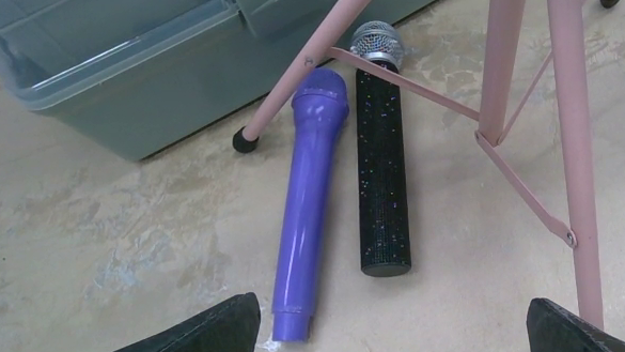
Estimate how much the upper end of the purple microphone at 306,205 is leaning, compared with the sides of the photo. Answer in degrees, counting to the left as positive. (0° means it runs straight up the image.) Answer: -7
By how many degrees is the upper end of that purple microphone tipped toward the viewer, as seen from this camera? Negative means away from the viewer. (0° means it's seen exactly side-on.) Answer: -21
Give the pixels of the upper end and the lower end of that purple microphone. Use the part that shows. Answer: 323,68 and 290,341
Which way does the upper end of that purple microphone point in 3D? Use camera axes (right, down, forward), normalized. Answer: x=0.12, y=-0.91, z=0.39
